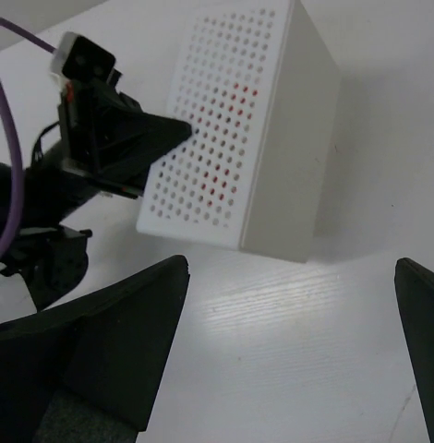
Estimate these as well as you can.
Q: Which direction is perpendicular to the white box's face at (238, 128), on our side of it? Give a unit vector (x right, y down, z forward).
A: [-0.50, -0.16, -0.85]
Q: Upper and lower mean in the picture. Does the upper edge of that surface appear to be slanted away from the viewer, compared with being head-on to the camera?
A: yes
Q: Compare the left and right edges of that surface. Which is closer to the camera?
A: right
